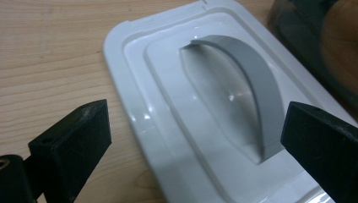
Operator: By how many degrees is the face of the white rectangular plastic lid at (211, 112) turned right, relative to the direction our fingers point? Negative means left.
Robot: 4
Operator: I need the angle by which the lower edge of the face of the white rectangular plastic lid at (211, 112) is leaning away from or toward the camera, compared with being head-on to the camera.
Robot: toward the camera by 23°
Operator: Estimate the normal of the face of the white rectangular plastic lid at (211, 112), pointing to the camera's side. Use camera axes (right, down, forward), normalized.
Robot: (0.05, -0.43, -0.90)
